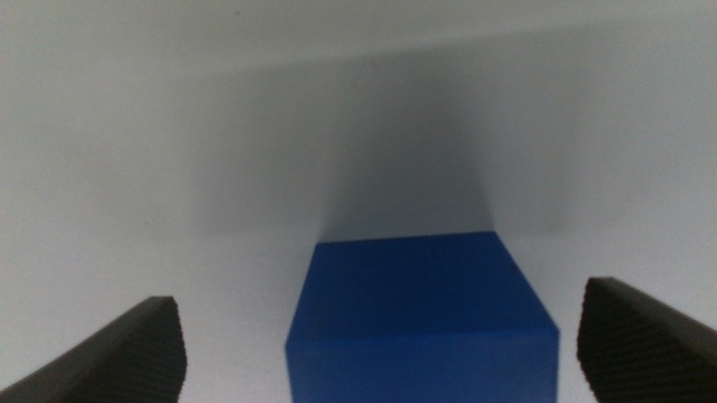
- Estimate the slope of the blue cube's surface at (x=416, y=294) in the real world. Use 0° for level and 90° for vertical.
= 88 deg
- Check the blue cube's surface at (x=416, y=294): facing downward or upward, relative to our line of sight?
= upward
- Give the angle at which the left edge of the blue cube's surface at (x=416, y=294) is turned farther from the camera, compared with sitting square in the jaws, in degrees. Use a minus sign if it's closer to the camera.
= 1
